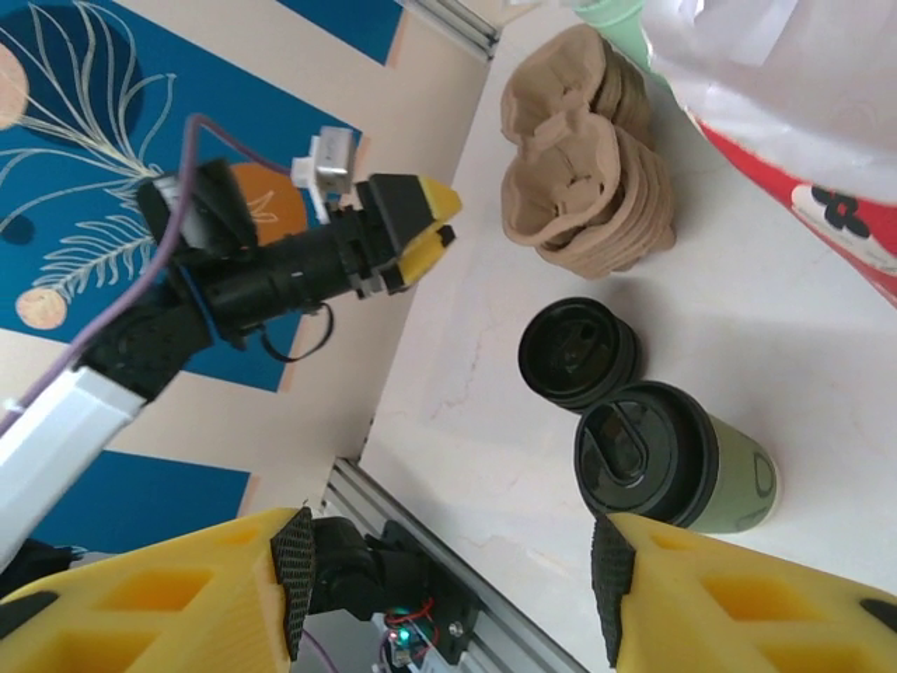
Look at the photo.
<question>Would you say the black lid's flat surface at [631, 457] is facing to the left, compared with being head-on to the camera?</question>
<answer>yep</answer>
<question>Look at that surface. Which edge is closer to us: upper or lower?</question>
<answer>the lower edge</answer>
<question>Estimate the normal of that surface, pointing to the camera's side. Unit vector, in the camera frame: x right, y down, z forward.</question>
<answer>(-0.80, -0.25, -0.54)</answer>
